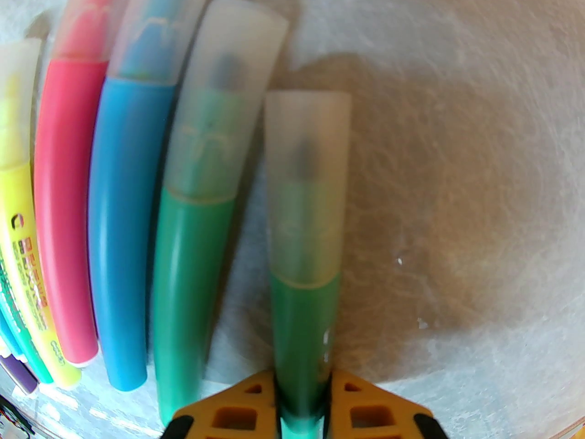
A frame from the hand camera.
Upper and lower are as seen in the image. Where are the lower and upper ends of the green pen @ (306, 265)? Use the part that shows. (300, 436) and (309, 91)
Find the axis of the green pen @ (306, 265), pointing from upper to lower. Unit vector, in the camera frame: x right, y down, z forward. [0.00, 0.94, 0.35]
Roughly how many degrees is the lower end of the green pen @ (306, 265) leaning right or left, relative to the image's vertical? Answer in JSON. {"direction": "left", "degrees": 1}
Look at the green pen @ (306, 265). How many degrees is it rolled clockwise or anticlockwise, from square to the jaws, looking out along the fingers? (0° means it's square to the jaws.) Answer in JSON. {"direction": "clockwise", "degrees": 1}
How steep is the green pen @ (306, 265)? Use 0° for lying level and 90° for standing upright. 3°
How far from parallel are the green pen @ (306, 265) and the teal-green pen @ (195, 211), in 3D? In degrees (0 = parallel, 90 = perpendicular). 16°
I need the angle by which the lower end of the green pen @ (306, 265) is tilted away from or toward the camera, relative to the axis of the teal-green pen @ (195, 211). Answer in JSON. {"direction": "away", "degrees": 5}
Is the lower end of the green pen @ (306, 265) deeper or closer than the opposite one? Deeper
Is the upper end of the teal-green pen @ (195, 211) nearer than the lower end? Yes
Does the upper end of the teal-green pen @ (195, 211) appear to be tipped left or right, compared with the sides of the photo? Right
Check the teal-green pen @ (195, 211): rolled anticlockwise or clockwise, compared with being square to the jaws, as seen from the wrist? Clockwise
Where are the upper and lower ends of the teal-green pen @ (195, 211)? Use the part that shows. (253, 3) and (176, 425)
